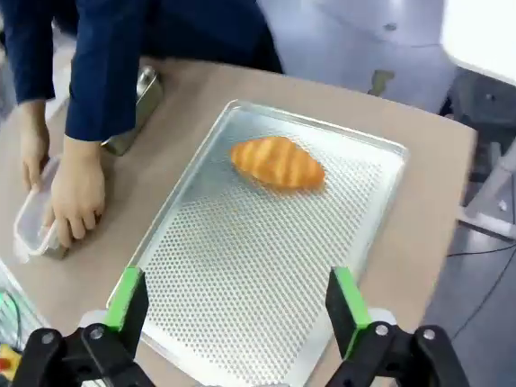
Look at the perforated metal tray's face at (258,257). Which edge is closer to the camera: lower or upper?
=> the lower edge
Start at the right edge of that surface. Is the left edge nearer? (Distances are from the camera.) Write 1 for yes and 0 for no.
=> 0
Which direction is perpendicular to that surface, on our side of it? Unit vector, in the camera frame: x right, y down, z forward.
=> x=-0.26, y=-0.41, z=-0.87
